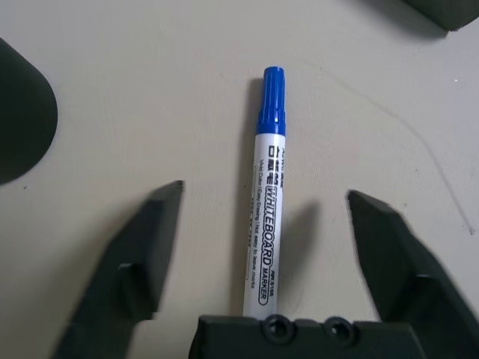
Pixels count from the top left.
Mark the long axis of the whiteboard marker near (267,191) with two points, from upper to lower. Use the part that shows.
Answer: (275,66) and (259,319)
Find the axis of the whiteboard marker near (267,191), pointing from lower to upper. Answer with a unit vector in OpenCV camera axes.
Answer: (0.07, -0.99, 0.14)
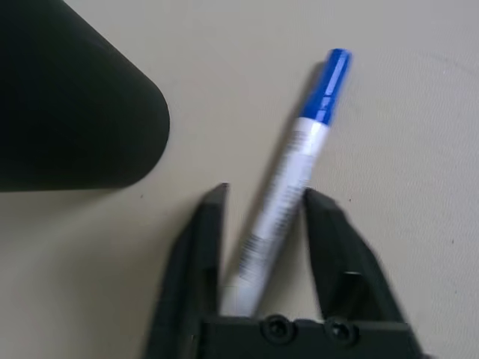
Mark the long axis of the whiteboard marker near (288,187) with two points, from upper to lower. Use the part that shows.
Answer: (345,50) and (232,319)
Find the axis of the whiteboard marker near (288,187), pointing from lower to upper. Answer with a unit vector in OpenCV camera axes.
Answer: (0.37, -0.92, -0.08)
